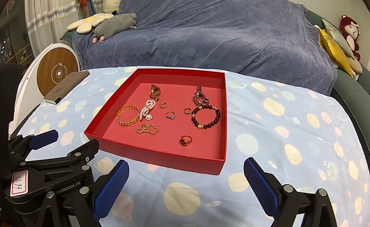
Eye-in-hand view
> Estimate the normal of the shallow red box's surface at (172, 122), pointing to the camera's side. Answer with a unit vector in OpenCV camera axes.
(-0.04, -0.72, -0.69)
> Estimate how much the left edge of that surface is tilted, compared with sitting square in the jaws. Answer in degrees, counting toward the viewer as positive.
-2
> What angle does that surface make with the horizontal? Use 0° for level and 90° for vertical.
0°
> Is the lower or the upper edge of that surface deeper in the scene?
upper
